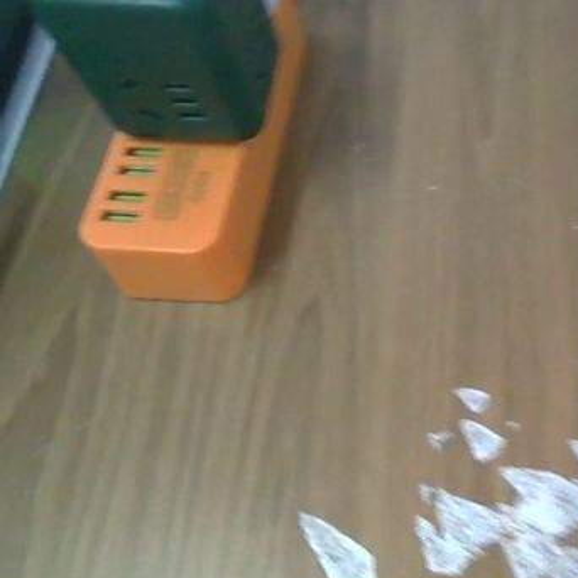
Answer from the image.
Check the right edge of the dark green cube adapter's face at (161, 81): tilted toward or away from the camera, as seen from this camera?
Toward the camera.
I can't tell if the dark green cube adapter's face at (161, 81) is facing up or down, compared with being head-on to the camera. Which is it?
Down.
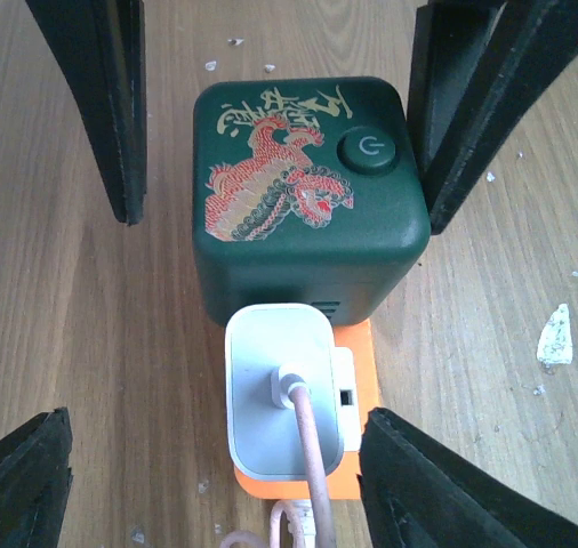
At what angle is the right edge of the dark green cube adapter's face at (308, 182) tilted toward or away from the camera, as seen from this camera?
10 degrees away from the camera.
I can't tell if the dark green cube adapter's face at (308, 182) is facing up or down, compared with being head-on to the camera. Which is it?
Up.
